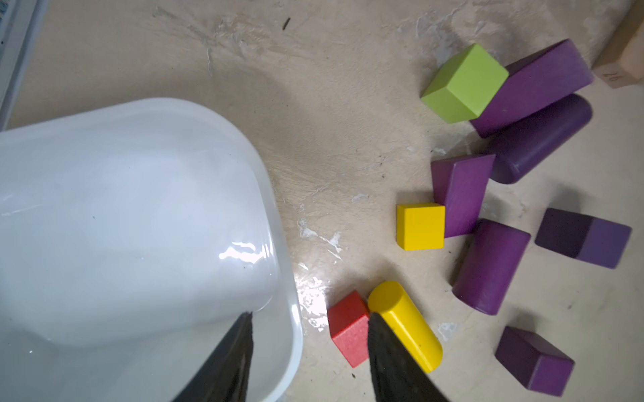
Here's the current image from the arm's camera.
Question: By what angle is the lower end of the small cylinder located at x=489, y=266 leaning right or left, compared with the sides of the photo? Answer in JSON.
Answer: {"direction": "left", "degrees": 25}

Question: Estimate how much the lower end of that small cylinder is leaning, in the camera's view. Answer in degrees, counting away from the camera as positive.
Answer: 5

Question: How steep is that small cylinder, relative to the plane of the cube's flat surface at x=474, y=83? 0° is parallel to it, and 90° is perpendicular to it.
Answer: 1 deg

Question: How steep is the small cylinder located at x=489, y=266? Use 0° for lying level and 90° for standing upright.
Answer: 1 deg

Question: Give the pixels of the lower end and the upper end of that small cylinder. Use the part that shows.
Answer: x=471, y=306 and x=508, y=226

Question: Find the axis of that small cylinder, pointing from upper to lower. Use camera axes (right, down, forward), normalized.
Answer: (-0.36, 0.92, 0.12)

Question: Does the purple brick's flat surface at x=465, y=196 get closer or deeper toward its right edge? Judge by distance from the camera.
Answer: Deeper

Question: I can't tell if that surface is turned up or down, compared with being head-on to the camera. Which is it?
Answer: Down

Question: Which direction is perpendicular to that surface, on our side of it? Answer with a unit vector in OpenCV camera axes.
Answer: (0.15, 0.52, -0.84)

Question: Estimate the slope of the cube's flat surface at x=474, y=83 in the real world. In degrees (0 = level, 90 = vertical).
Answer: 3 deg

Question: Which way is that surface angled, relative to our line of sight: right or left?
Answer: Right

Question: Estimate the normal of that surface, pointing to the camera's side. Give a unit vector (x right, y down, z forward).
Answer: (0.12, 0.19, -0.98)

